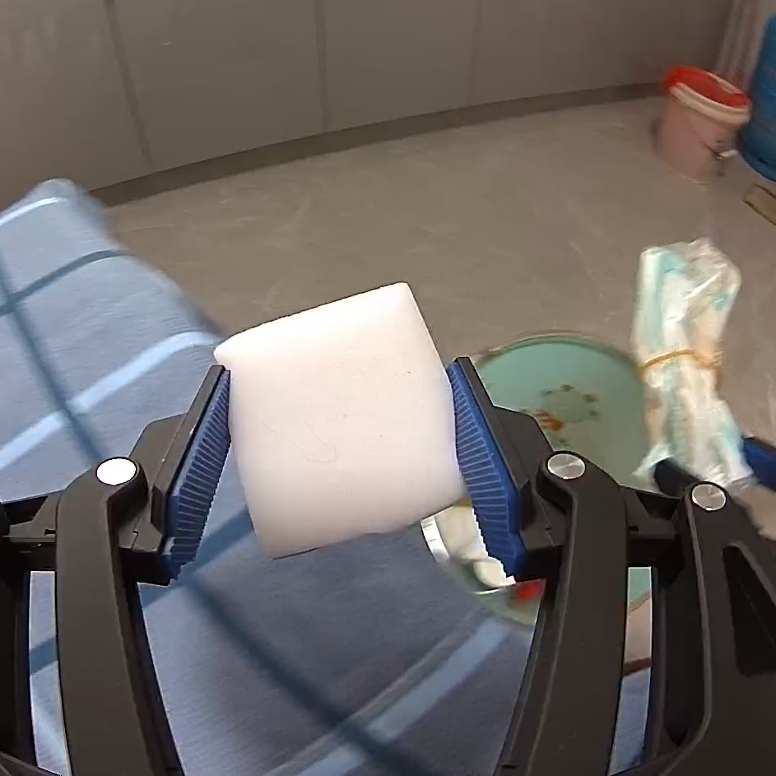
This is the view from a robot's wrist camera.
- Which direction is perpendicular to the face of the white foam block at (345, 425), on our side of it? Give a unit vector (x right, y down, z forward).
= [0.09, -0.16, -0.98]
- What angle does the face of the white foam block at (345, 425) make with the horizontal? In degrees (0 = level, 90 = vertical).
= 21°
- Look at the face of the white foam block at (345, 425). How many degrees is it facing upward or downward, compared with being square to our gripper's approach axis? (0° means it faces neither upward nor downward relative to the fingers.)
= 40° up
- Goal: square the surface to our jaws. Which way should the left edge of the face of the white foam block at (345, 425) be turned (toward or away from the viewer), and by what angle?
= turn it 1° toward the viewer
